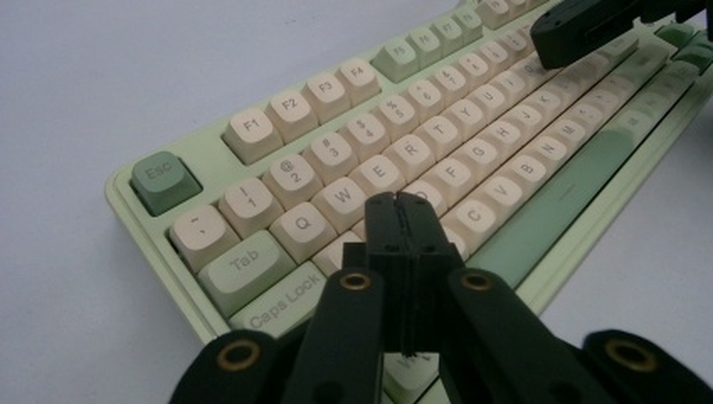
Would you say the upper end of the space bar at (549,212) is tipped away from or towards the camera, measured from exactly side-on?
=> Away
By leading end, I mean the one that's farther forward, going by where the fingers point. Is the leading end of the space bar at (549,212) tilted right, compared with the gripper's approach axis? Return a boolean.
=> True
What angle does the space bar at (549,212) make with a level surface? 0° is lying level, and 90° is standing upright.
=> 0°
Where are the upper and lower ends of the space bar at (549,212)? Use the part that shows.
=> (622,132) and (486,281)
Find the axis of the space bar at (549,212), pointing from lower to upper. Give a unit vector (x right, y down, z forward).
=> (0.73, -0.53, 0.43)
